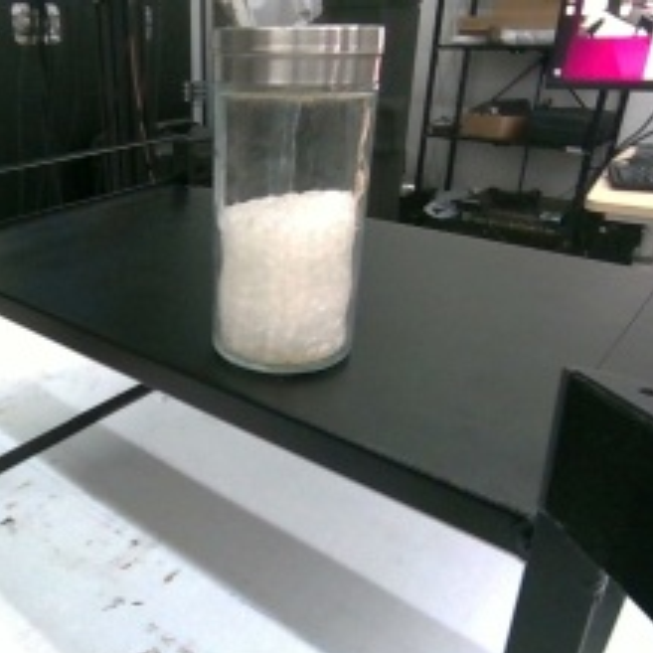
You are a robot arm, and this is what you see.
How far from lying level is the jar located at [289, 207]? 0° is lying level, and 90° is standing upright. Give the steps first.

Ends: lower [287, 371]; upper [291, 25]
Axis, upper to lower (right, down, forward): [-0.03, 0.92, 0.40]
Up: [0.07, -0.91, -0.40]
Result: 88 degrees.

